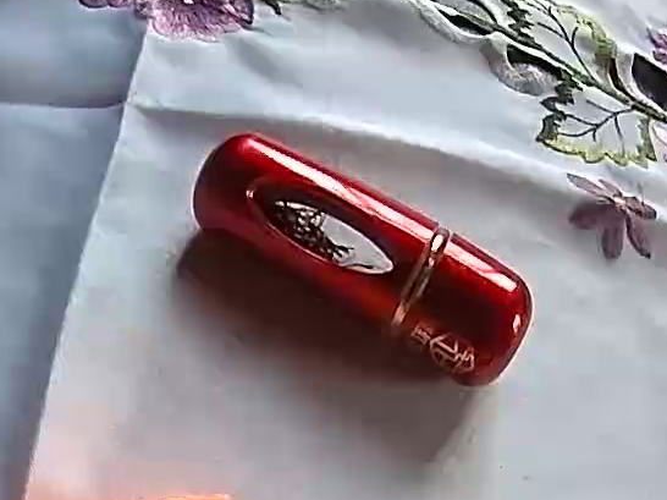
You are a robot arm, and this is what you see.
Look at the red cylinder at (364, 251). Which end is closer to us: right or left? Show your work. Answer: Ends: right (514, 353); left (206, 160)
Axis, left to right (right, down, forward): (0.85, 0.50, -0.18)
Result: Right.
